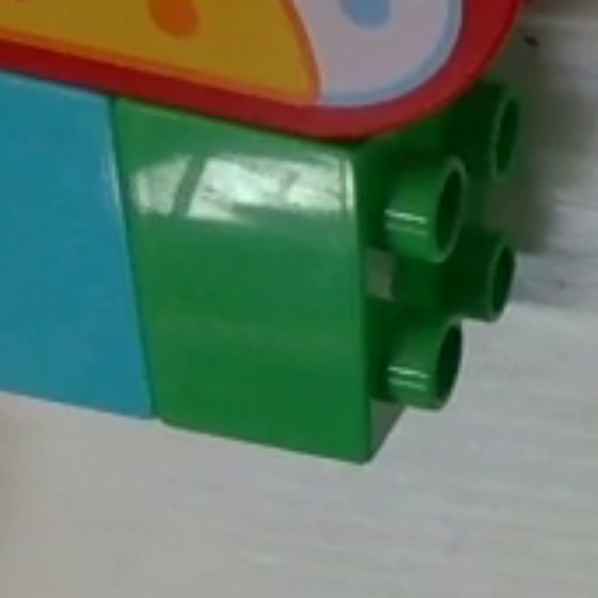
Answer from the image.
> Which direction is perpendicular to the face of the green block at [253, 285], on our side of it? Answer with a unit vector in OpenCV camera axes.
(-0.39, 0.50, -0.77)
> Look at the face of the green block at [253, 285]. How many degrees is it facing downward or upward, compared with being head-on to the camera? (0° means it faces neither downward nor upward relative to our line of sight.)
33° down.
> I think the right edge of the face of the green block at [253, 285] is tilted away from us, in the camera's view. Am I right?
No.
